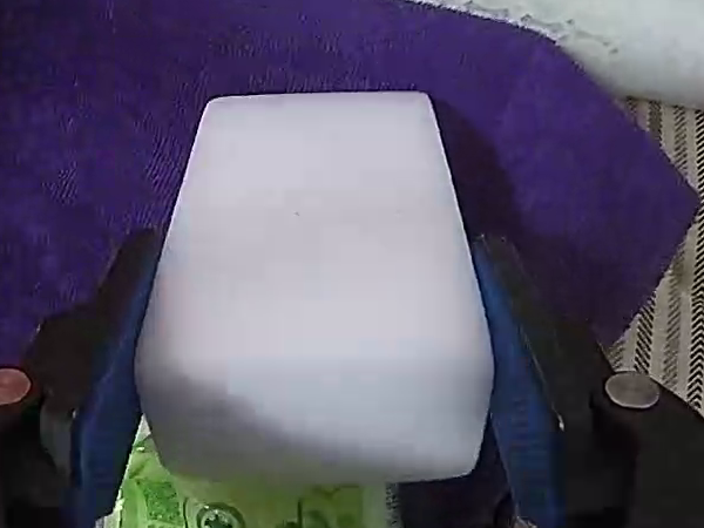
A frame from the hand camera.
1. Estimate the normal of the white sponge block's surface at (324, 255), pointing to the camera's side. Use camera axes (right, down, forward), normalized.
[-0.02, -0.68, -0.73]
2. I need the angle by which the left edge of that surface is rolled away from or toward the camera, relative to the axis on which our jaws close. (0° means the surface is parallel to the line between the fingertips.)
3 degrees away
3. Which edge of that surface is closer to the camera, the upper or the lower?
Lower
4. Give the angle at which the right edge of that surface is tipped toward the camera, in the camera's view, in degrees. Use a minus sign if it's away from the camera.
4
